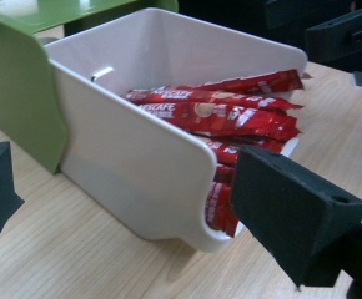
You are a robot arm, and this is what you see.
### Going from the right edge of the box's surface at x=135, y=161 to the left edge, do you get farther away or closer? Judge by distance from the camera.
farther away

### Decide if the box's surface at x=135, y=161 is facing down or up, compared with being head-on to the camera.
down

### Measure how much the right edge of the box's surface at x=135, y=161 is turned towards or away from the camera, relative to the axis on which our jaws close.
towards by 44°

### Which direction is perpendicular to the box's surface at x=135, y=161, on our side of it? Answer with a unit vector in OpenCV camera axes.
[-0.53, 0.52, -0.67]

